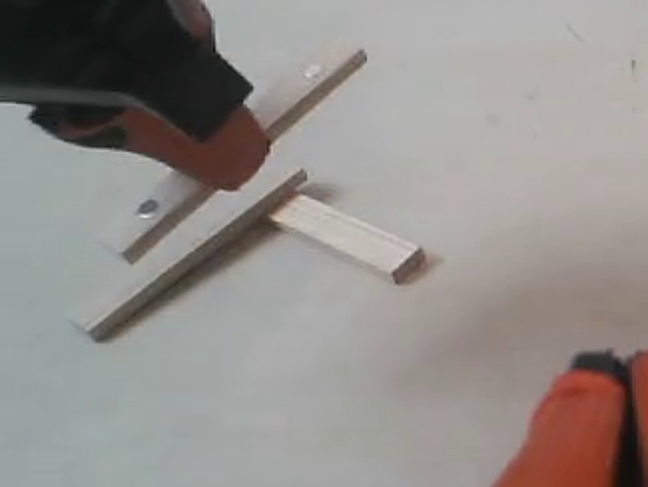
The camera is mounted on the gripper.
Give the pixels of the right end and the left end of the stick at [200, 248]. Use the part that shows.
[306, 173] and [83, 331]
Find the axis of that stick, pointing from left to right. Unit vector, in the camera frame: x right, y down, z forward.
x=0.77, y=-0.61, z=0.20
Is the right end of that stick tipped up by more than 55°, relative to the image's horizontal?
no
